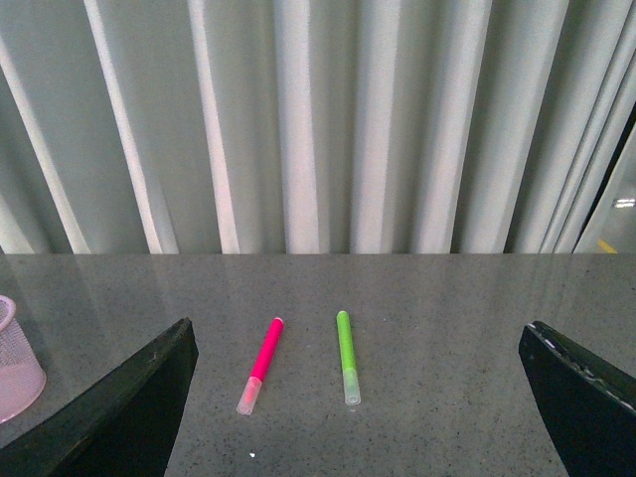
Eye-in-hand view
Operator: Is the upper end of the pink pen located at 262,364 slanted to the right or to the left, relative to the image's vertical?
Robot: Right.
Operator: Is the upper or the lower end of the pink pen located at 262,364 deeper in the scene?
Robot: Upper.
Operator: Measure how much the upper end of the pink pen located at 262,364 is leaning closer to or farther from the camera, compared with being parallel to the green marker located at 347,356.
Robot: Closer by 4°.
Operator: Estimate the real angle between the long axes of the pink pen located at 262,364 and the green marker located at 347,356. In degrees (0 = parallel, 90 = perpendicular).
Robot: 12°.
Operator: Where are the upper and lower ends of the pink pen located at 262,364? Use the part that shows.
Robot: 280,318 and 242,414
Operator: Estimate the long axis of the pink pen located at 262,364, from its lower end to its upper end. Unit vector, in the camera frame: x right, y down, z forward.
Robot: x=0.18, y=-0.51, z=0.84
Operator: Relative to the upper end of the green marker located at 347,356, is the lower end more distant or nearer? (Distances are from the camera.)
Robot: Nearer.
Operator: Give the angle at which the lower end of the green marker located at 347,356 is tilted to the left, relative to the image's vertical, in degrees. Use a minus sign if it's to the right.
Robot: -7
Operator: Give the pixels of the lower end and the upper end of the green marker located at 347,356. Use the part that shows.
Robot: 353,405 and 342,311
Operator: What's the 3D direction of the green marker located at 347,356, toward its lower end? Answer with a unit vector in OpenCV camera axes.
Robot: x=0.03, y=0.51, z=-0.86
